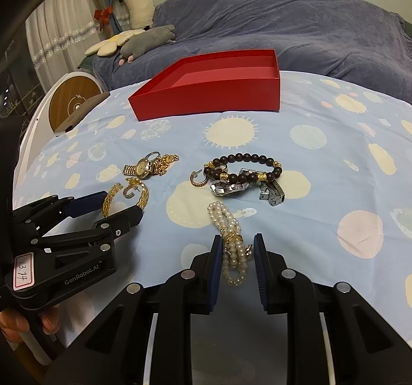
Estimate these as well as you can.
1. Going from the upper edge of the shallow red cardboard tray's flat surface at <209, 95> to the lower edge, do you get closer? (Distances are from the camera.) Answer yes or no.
No.
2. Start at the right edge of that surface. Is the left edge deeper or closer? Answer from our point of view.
Deeper.
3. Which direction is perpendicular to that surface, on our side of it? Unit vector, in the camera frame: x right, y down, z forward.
(-0.23, 0.81, -0.54)
